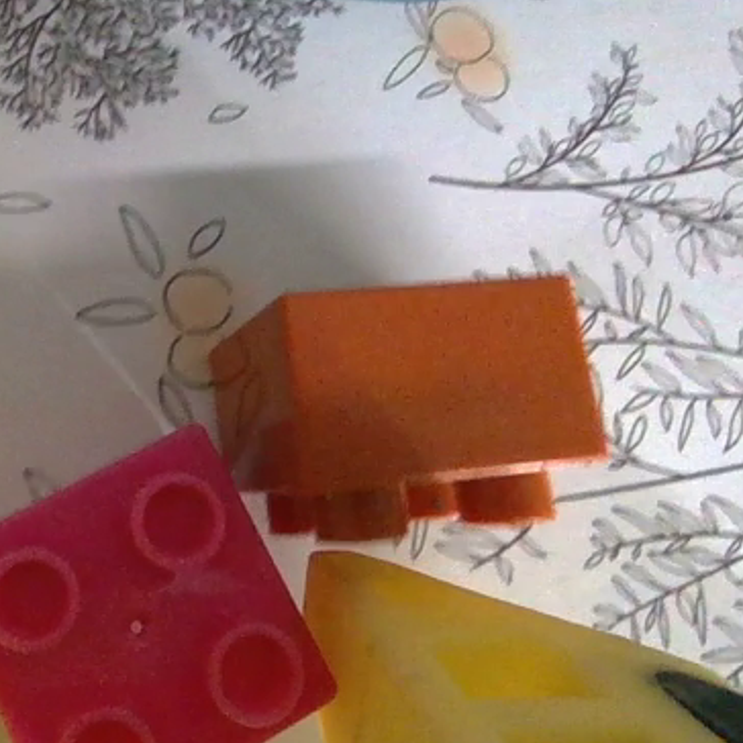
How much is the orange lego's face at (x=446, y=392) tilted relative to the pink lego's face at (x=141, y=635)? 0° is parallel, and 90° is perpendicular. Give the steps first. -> Normal (right, down, forward): (0.37, -0.18, -0.91)
Other normal: (0.32, -0.14, -0.94)
Result: 4 deg.
